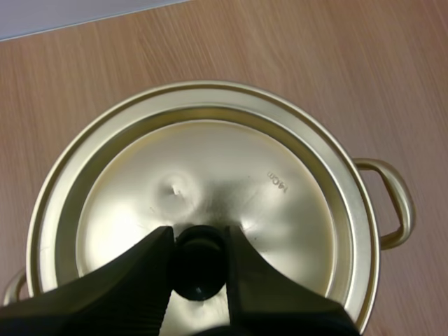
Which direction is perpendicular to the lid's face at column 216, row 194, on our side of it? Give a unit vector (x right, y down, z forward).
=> (-0.01, -0.08, -1.00)
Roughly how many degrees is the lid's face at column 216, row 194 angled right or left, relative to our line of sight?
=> left by 2 degrees
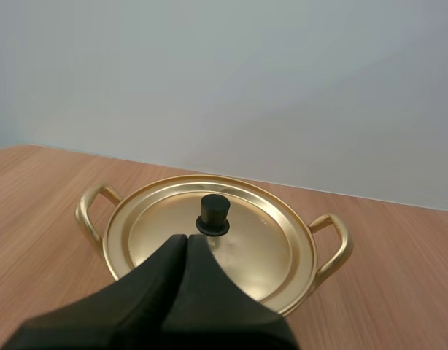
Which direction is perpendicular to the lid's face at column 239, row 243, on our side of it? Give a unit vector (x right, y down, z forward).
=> (0.08, -0.86, -0.50)
